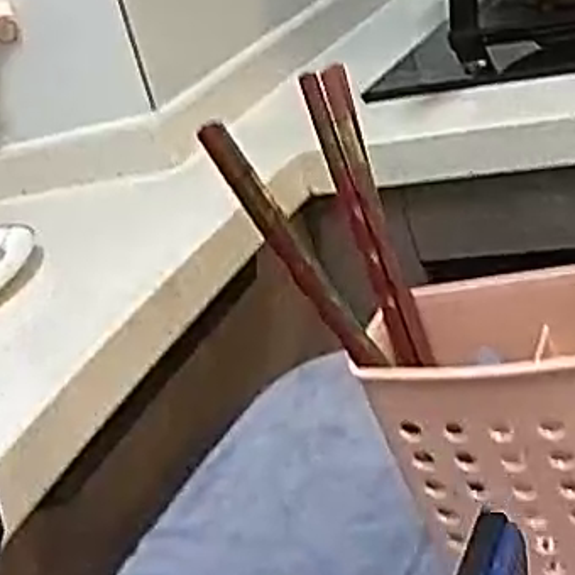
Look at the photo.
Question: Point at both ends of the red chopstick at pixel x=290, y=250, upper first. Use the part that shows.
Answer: x=206, y=123 and x=379, y=375

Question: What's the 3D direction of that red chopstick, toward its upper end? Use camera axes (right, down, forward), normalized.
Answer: x=-0.57, y=-0.78, z=-0.28

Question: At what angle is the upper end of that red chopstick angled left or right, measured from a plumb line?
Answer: 14 degrees left

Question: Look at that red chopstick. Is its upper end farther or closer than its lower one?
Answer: closer

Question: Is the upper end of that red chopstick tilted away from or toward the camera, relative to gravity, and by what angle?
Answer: 6 degrees away

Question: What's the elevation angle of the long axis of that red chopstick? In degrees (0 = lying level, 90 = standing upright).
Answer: 75 degrees

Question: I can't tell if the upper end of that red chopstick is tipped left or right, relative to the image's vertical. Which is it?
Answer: left

